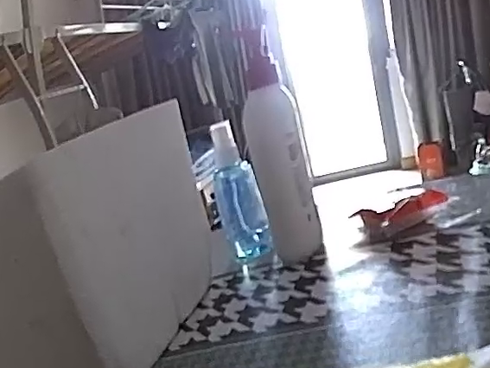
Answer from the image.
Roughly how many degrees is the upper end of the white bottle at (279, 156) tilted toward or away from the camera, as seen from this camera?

0 degrees

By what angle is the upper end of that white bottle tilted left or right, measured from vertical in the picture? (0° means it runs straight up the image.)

Left by 12 degrees

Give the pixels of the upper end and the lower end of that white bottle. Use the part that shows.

(260, 50) and (304, 262)

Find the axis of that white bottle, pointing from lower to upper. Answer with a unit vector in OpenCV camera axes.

x=-0.26, y=-0.96, z=-0.02

